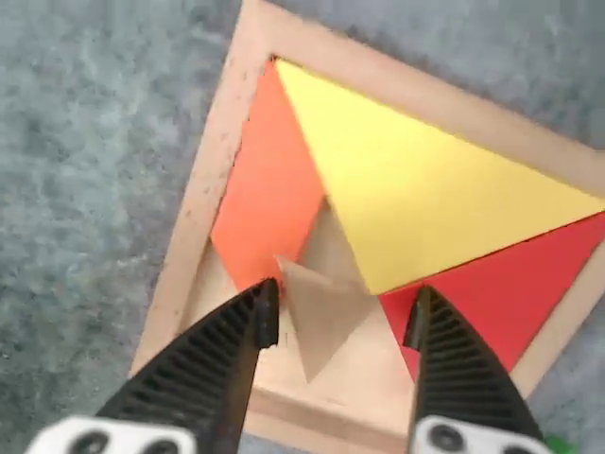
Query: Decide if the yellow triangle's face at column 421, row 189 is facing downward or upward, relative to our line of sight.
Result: downward
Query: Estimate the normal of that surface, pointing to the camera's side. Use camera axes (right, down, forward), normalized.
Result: x=-0.07, y=0.31, z=-0.95
